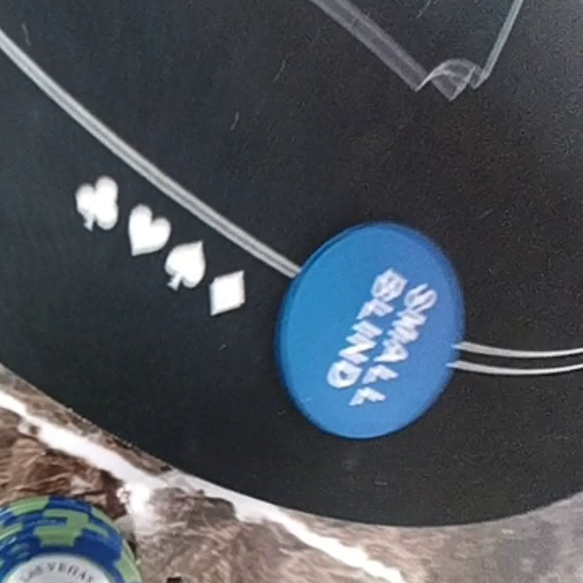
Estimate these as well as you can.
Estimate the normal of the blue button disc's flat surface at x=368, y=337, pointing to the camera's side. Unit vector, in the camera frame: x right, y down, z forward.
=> (0.36, 0.13, -0.92)
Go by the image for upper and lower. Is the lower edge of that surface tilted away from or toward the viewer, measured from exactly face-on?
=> away from the viewer
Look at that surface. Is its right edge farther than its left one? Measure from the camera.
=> yes
